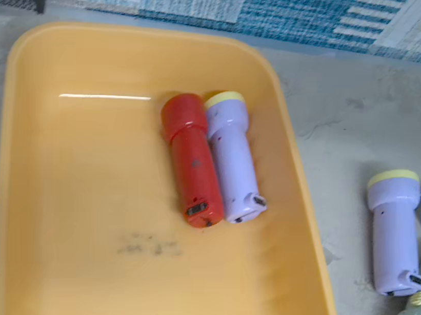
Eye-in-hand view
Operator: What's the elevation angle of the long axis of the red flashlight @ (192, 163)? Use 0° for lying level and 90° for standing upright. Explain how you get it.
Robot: Ends: upper (177, 95); lower (206, 226)
Axis, lower to upper (right, down, forward): x=-0.24, y=-0.85, z=0.46
Up: x=0.33, y=-0.57, z=-0.76
Result: 3°
